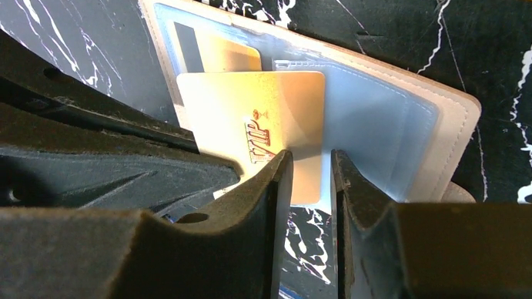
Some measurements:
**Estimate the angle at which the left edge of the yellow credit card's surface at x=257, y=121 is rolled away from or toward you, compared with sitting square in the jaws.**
5° toward me

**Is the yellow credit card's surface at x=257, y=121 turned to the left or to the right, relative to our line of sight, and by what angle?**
4° to the left

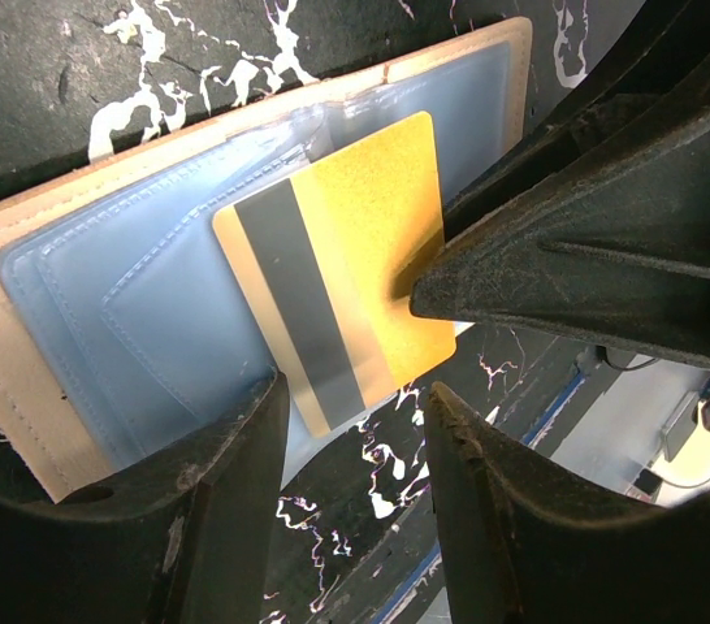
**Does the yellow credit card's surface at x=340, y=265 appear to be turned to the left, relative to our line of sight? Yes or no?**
no

